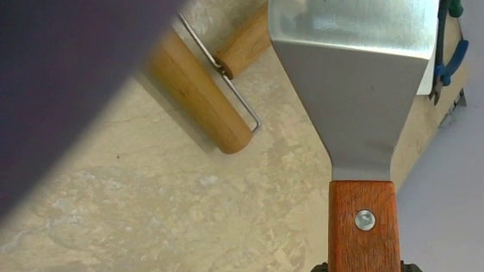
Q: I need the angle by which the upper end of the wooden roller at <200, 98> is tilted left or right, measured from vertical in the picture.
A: left by 39 deg
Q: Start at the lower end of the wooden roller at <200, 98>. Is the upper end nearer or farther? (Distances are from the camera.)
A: nearer
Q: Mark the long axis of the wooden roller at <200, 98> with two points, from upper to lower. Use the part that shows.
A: <153, 39> and <242, 148>
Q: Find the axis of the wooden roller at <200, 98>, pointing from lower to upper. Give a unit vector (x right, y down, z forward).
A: x=-0.54, y=-0.72, z=-0.44
